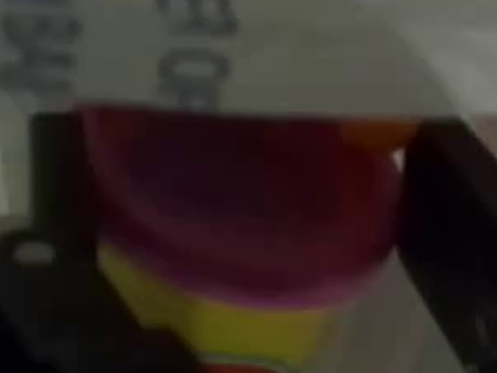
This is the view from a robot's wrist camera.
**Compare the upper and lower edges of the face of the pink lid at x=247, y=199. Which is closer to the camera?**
Lower

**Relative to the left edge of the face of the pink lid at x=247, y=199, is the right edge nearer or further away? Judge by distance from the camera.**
Further away

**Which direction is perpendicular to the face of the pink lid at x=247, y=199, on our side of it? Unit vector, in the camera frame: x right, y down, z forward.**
[0.31, -0.62, -0.72]

